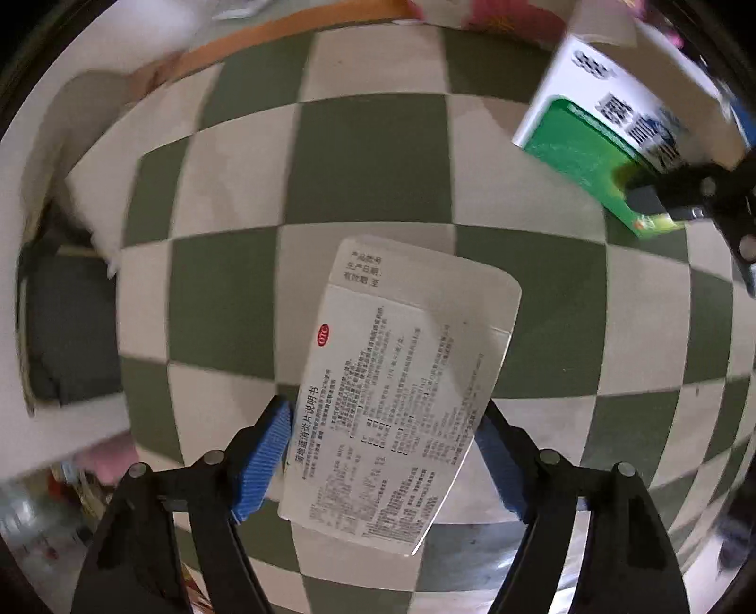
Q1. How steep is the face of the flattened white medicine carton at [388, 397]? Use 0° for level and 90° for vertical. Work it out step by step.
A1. Normal (right, down, forward): x=-0.15, y=-0.04, z=-0.99
Up: x=-0.13, y=-0.01, z=-0.99
Result: 2°

